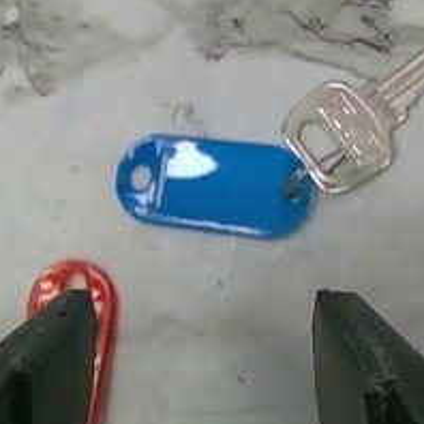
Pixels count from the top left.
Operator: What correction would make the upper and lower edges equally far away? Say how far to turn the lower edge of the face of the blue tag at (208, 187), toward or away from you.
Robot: turn it 7° away from me
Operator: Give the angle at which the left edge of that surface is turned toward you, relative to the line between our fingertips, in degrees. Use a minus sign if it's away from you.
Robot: -19
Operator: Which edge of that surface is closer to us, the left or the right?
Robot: right
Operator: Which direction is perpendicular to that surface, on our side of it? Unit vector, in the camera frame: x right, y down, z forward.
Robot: [-0.35, -0.08, -0.93]
